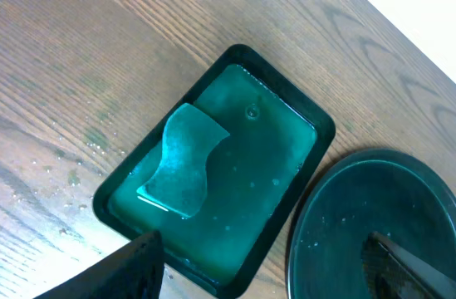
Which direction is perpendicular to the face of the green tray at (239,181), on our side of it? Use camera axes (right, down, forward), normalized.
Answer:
x=0.24, y=-0.21, z=-0.95
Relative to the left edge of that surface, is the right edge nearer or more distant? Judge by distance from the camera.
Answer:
More distant.
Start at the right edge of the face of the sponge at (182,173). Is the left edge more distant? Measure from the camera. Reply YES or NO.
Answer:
NO
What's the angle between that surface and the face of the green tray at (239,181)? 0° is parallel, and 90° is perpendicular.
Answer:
9 degrees.
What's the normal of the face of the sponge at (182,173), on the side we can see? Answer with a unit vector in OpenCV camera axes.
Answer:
x=0.38, y=-0.15, z=-0.91
